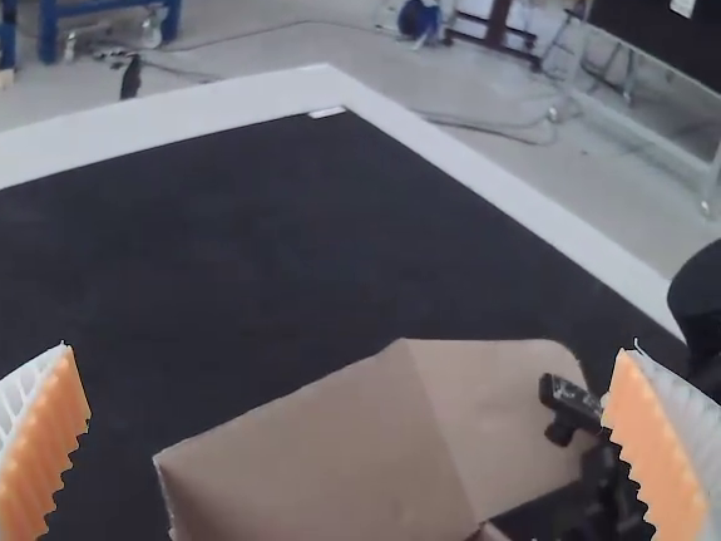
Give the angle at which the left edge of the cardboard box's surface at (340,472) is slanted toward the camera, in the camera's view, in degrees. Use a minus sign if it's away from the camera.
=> 33
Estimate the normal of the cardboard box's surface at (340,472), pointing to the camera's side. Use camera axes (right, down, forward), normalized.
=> [0.57, -0.22, -0.79]
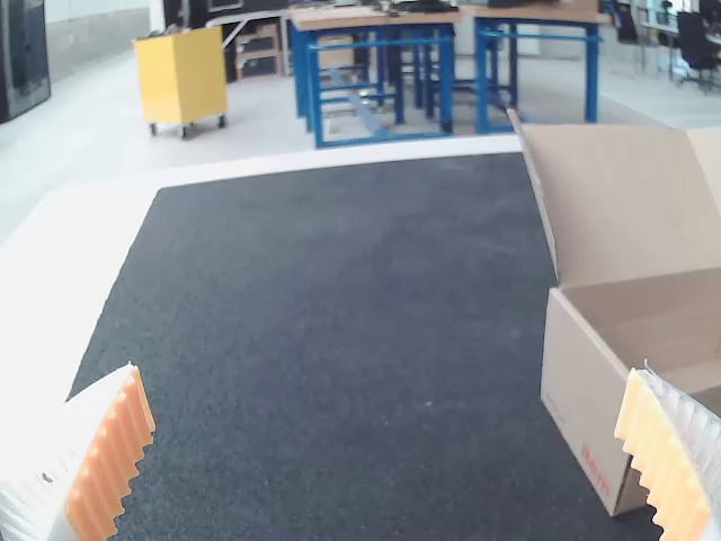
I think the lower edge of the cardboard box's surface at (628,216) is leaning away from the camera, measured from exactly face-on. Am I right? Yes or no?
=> No
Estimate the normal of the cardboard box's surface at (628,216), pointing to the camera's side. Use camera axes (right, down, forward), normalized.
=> [0.02, -0.37, -0.93]
